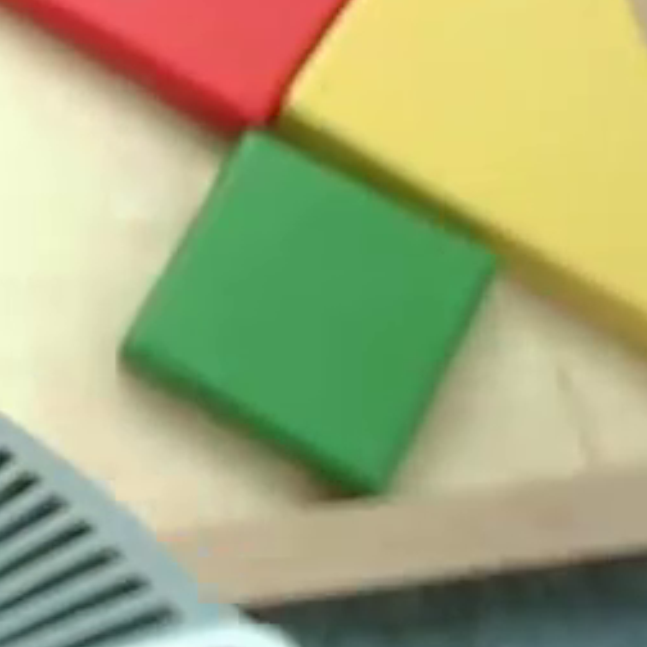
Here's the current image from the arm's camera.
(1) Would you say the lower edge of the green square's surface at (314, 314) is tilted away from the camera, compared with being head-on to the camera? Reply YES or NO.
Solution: NO
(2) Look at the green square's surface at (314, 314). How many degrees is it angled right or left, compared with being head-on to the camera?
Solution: right by 16 deg
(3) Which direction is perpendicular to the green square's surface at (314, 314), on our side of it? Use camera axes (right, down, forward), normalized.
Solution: [0.27, -0.23, -0.94]
